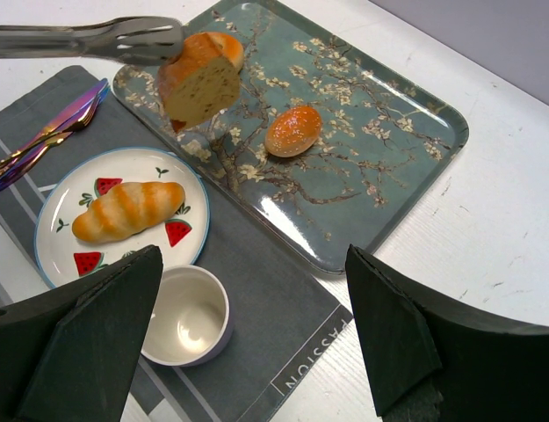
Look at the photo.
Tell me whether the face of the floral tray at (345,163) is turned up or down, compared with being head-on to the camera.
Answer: up
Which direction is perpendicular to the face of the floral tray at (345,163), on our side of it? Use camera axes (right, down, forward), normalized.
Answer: [0.01, -0.42, -0.91]
